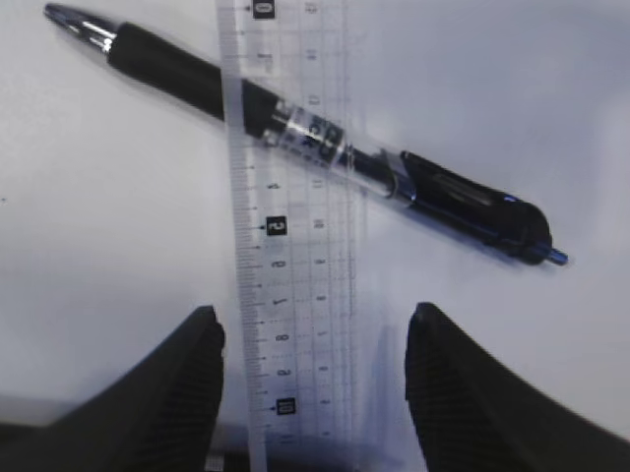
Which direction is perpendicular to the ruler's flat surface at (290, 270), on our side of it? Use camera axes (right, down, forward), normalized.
[0.13, 0.23, -0.96]
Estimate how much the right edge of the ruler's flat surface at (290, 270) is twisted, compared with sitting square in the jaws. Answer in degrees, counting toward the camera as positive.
-6
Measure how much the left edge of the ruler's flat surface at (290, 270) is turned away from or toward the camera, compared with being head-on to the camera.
Toward by 5°
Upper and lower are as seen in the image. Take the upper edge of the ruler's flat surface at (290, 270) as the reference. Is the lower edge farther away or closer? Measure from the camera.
Farther away
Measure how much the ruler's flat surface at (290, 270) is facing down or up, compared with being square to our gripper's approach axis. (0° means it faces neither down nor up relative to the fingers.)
Up by 13°
